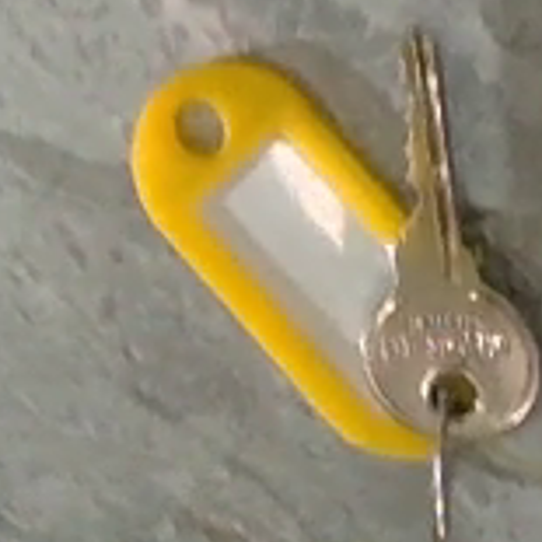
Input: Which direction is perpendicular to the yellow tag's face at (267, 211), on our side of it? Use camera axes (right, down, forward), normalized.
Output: x=-0.33, y=0.31, z=-0.89
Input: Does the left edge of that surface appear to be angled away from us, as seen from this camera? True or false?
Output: True.
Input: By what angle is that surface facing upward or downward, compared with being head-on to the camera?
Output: Down by 17°.
